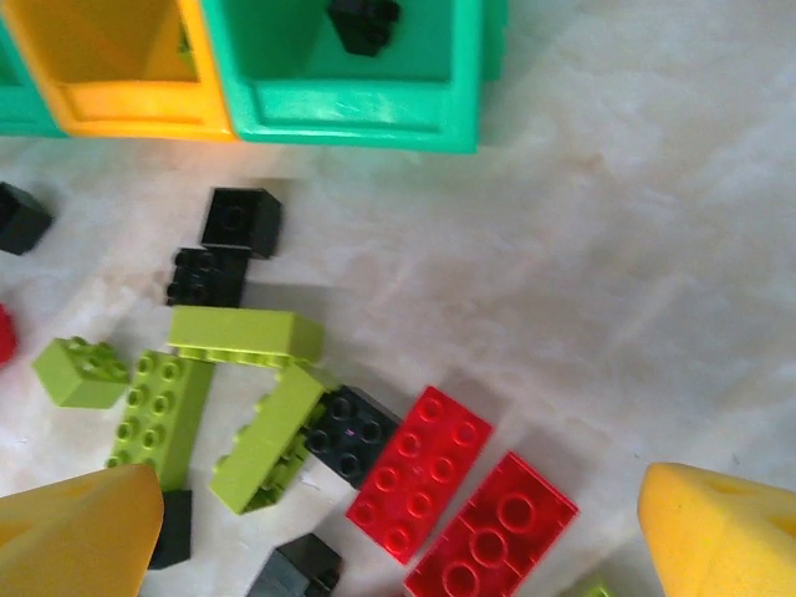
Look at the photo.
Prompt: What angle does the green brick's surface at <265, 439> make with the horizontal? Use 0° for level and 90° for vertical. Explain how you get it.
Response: Normal (right, down, forward): (-0.29, -0.26, -0.92)
Up: (-0.28, -0.24, -0.93)
Result: 1 degree.

